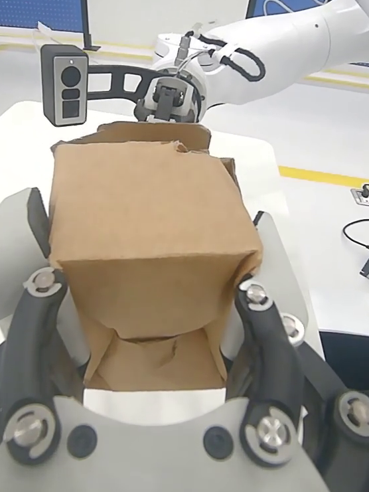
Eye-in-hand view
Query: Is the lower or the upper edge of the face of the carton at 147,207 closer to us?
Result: Lower.
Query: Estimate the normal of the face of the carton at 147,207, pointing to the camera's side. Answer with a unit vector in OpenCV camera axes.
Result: (0.12, -0.60, -0.79)
